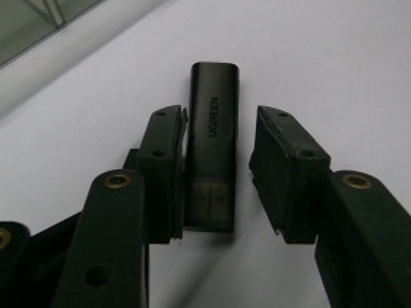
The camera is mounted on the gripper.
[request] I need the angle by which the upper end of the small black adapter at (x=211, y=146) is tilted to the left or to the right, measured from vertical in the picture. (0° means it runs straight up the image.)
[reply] right by 2°
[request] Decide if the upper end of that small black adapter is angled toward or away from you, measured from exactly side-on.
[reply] away
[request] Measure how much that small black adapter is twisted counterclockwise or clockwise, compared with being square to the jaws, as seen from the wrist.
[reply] CW by 4°
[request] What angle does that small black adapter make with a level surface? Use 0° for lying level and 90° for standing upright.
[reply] 3°
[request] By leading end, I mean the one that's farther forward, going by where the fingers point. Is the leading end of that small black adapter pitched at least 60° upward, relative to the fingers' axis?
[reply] no
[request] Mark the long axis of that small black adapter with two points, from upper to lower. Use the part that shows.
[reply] (x=215, y=62) and (x=208, y=231)
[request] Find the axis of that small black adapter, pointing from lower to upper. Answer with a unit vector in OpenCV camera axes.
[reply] [0.05, -0.94, 0.35]
